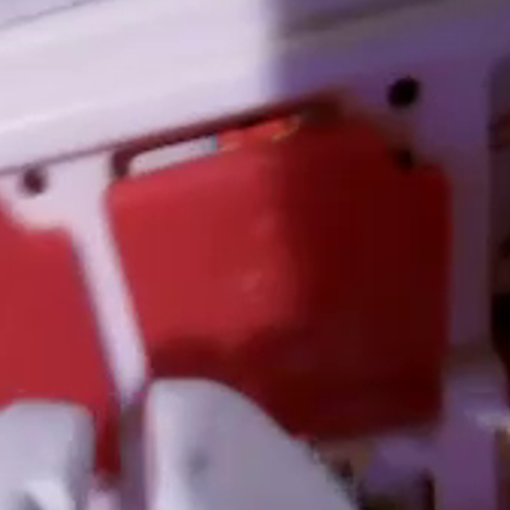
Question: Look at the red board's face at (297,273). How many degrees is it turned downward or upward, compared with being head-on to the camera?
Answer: Down by 36°

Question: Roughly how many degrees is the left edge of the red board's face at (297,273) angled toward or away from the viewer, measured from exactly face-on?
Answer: Toward by 11°

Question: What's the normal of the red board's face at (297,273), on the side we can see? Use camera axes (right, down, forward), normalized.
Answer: (0.13, 0.56, -0.82)

